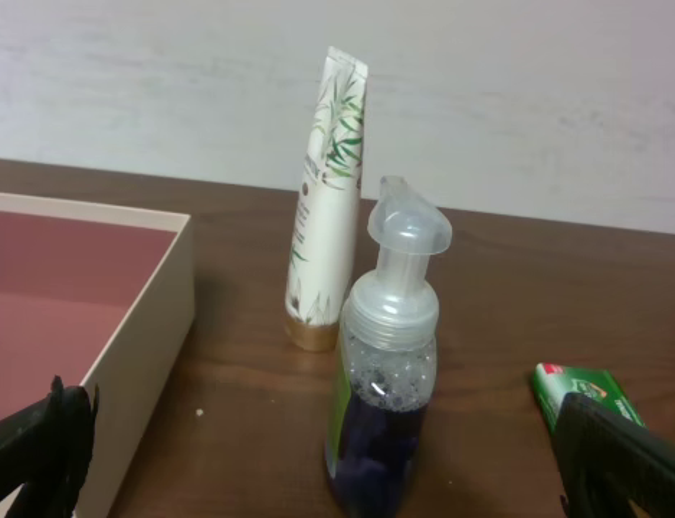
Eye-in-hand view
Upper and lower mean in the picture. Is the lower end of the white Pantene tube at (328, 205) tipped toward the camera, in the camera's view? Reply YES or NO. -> NO
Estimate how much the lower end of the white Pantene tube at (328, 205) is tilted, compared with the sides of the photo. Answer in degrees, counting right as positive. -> -8
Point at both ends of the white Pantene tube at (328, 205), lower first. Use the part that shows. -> (307, 349) and (351, 50)
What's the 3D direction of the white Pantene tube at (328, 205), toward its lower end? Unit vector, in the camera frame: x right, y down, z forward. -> [-0.14, 0.87, 0.47]
